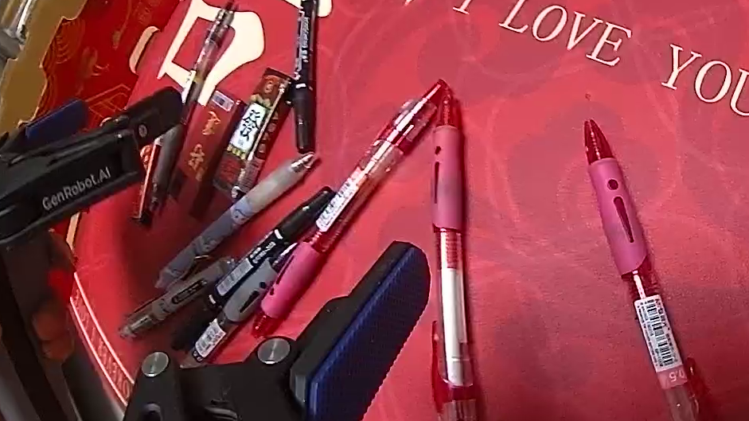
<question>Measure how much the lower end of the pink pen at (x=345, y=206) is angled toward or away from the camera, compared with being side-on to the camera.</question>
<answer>12 deg away from the camera</answer>
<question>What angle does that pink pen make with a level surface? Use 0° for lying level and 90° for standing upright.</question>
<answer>1 deg</answer>
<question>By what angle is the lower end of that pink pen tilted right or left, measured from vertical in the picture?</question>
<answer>36 deg left</answer>
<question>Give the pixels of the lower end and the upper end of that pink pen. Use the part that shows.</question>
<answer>(x=257, y=336) and (x=444, y=82)</answer>
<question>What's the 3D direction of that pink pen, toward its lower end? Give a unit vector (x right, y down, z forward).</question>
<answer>[-0.62, 0.77, 0.16]</answer>
